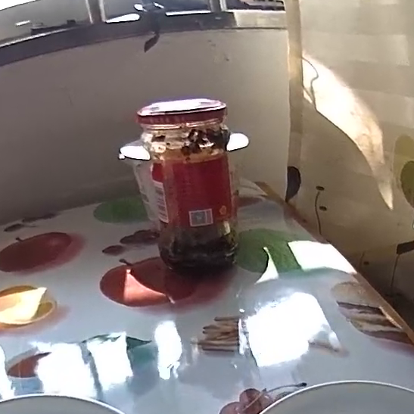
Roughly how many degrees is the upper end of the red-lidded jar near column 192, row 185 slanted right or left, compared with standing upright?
0 degrees
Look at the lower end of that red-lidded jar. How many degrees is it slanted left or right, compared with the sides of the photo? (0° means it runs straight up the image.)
6 degrees right
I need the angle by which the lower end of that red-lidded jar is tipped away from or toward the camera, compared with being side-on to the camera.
18 degrees away from the camera
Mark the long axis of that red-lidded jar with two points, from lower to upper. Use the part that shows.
column 200, row 273 and column 181, row 99
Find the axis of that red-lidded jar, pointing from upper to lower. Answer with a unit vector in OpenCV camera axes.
(0.07, 0.94, 0.34)
